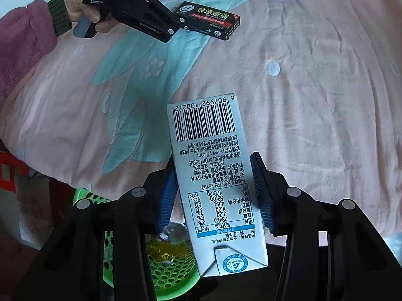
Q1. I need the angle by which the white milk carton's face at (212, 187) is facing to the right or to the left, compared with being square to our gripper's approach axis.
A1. 3 deg right

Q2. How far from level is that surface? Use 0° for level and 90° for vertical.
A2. 12 deg

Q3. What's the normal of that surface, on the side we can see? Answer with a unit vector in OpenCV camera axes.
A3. [-0.02, -0.12, -0.99]

